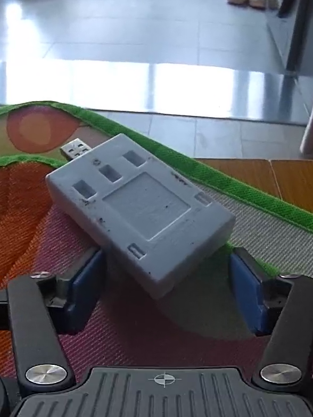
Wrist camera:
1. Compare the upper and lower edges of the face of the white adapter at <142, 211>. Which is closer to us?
Lower.
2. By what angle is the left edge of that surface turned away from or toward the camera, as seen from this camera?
Toward by 1°.
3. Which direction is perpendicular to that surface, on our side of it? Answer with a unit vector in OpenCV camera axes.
x=0.05, y=-0.57, z=-0.82
